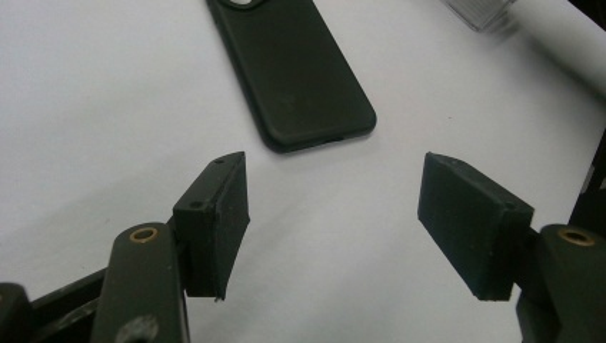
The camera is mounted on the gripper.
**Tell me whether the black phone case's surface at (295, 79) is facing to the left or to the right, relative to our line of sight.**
right

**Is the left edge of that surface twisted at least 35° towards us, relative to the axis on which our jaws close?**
no

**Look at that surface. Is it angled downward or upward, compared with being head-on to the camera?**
up

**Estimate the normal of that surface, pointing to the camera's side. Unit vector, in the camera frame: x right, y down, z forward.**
[0.30, -0.42, -0.86]

